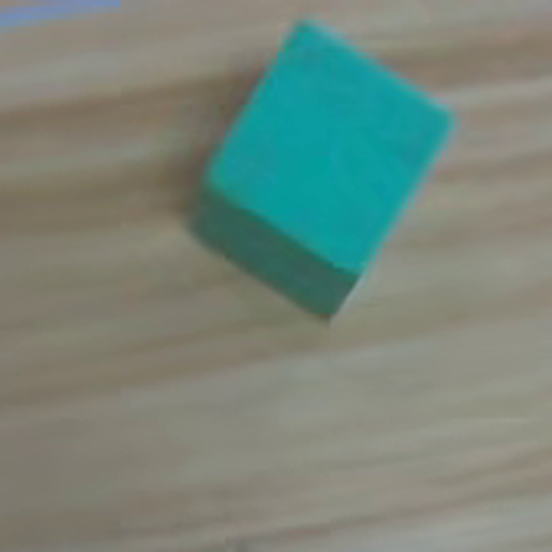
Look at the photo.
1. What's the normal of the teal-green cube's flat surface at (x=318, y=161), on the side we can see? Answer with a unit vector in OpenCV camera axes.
x=0.10, y=-0.23, z=-0.97
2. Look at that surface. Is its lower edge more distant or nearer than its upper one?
Nearer
